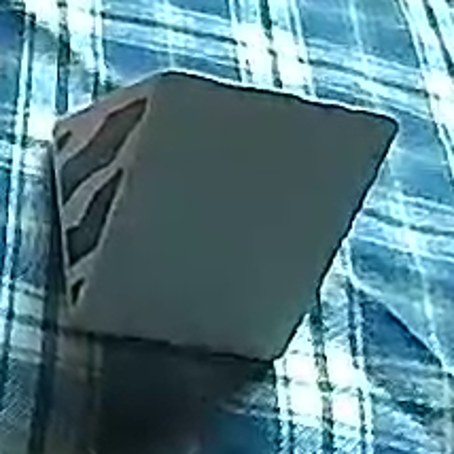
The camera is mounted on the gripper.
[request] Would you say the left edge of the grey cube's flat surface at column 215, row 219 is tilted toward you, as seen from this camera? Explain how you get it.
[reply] Normal (right, down, forward): [0.13, 0.67, -0.73]
Result: Yes
